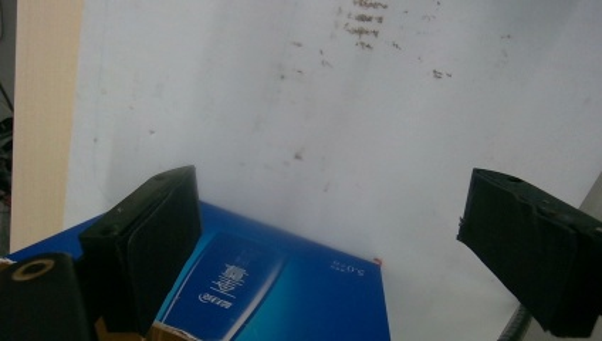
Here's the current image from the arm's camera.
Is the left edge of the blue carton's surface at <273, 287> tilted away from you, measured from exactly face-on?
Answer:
no
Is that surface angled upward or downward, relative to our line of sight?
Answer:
up
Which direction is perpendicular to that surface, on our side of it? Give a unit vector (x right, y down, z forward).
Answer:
[0.29, -0.92, -0.27]
